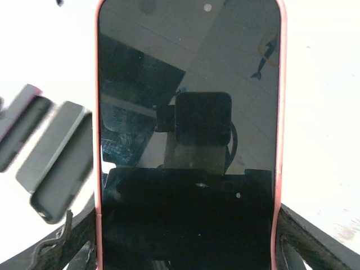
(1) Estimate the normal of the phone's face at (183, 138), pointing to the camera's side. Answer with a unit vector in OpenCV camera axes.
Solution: [-0.06, 0.02, -1.00]
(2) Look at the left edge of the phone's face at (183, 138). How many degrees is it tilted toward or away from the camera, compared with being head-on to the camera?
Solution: 2° away from the camera.
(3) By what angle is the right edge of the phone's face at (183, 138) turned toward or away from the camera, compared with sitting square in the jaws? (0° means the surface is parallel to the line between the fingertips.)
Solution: 2° toward the camera.
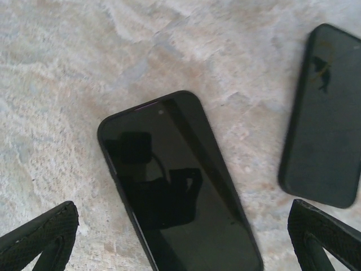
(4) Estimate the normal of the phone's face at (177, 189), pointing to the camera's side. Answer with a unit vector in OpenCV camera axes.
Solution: [0.25, -0.06, -0.97]
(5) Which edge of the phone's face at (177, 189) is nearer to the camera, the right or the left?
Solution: The left edge.
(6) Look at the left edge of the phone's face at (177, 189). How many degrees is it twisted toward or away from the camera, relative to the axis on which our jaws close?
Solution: 15° toward the camera.
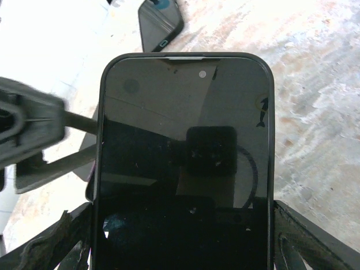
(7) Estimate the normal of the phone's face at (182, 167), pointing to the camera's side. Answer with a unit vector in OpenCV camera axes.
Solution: [-0.07, -0.10, -0.99]
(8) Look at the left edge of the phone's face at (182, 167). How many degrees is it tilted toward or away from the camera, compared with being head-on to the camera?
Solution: 3° away from the camera.
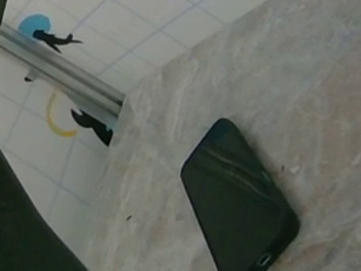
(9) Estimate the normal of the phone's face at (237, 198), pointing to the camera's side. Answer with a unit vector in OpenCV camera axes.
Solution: [-0.78, -0.46, -0.42]
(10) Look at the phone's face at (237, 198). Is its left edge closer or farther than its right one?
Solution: Farther.
